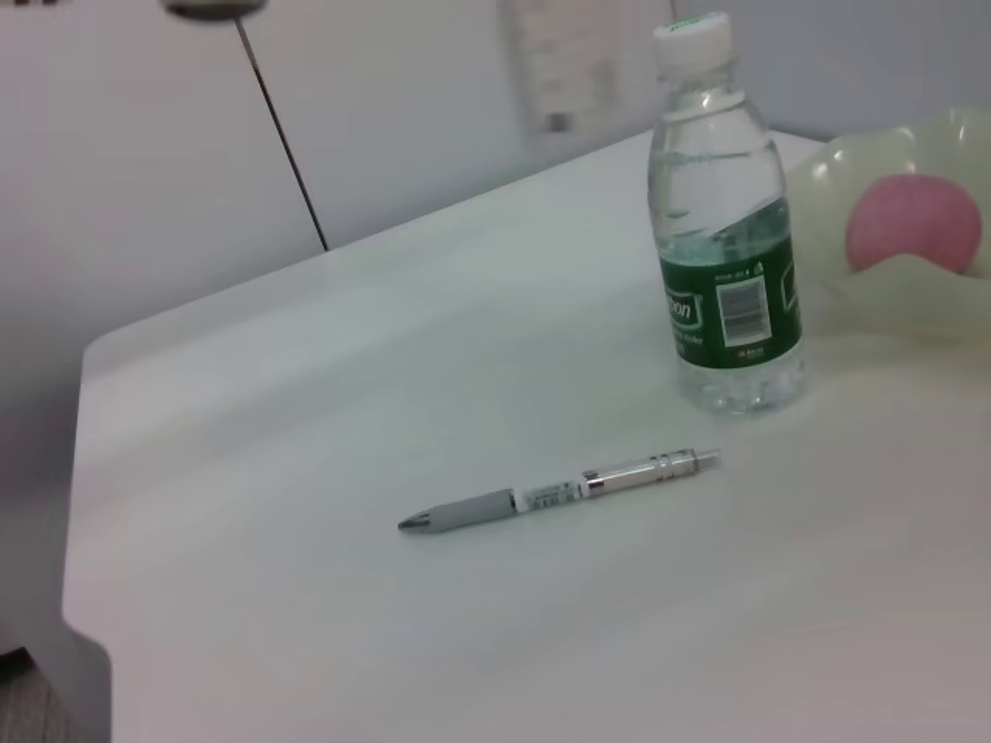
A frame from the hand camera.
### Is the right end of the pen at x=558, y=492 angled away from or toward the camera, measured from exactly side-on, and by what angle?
4 degrees toward the camera

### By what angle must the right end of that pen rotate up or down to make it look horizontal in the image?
turn it 13 degrees down

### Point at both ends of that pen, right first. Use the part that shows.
x=720, y=455 and x=399, y=530

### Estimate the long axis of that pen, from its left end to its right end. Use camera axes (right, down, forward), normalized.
(0.97, -0.24, -0.10)

